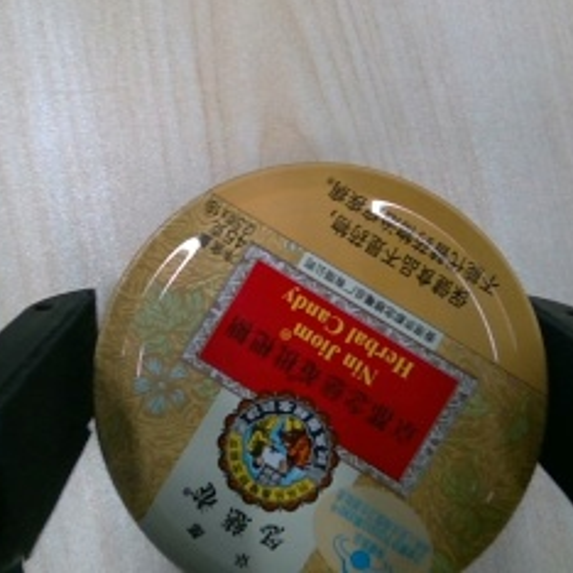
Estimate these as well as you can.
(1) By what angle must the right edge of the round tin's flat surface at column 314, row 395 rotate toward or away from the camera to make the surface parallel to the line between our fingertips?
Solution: turn it 2 degrees away from the camera
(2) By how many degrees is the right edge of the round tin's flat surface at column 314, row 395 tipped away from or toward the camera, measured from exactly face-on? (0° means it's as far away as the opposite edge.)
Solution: 6 degrees away
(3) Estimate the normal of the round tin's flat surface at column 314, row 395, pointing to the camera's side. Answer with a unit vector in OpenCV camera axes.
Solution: [0.05, -0.02, -1.00]
